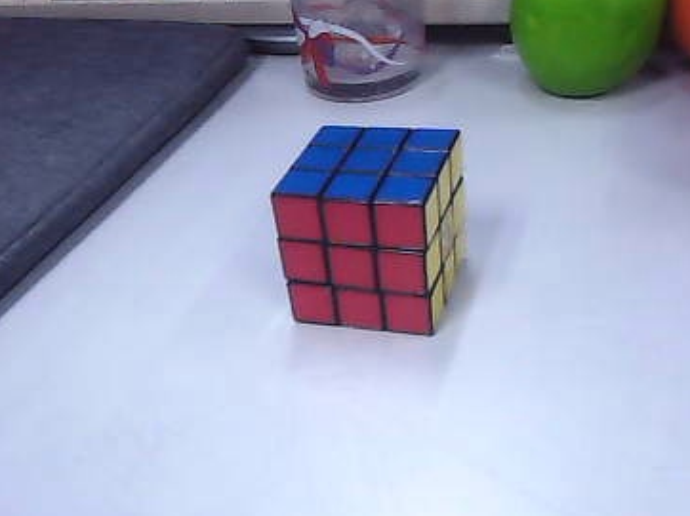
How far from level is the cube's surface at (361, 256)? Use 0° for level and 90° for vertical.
90 degrees
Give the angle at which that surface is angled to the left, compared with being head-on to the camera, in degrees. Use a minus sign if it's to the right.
21
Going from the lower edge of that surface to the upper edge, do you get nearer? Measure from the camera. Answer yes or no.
yes
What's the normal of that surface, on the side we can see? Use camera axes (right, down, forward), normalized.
[-0.32, 0.53, -0.79]
